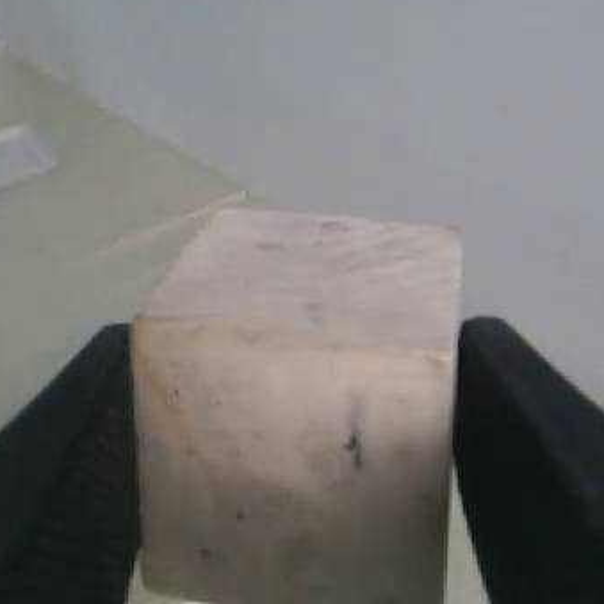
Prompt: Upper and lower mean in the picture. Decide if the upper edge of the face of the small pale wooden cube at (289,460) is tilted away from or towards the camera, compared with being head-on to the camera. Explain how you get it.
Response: Normal (right, down, forward): (-0.17, 0.41, -0.90)
Result: towards the camera

